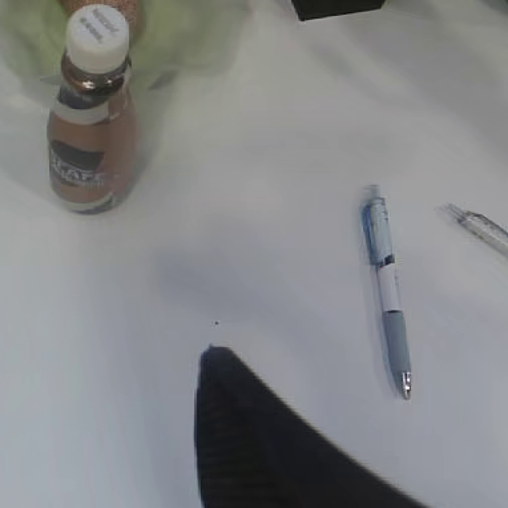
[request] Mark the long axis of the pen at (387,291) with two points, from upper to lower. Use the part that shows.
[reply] (371,187) and (405,399)
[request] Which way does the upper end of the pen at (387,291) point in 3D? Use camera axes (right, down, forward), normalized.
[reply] x=-0.06, y=-0.93, z=0.37
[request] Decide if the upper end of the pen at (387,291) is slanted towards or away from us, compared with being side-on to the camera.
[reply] Away from us
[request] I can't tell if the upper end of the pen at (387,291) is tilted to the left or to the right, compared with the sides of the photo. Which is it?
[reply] To the left
